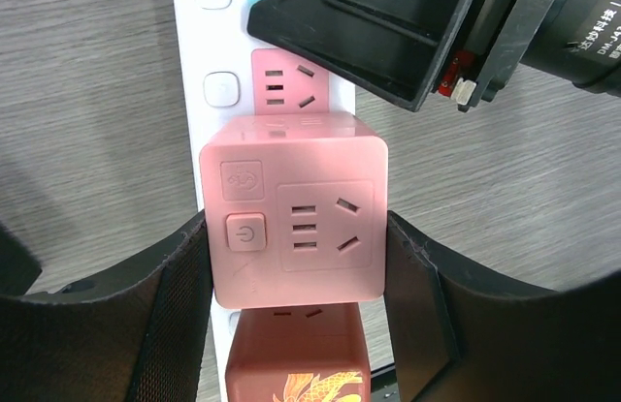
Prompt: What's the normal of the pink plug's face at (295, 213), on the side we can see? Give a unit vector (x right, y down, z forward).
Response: [0.04, 0.30, -0.95]

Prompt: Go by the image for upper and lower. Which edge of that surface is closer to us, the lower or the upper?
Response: Upper.

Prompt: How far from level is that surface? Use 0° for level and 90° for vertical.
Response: 14°.

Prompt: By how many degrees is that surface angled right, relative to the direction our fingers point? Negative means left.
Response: 2

